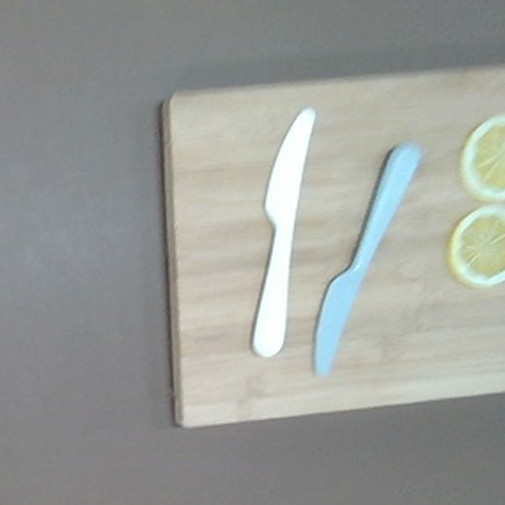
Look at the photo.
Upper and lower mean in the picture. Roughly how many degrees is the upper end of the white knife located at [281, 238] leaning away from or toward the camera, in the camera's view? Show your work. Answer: Ends: upper [296, 109]; lower [266, 357]
Axis, lower to upper (right, down, forward): x=0.07, y=-0.99, z=0.10
Result: 7° away
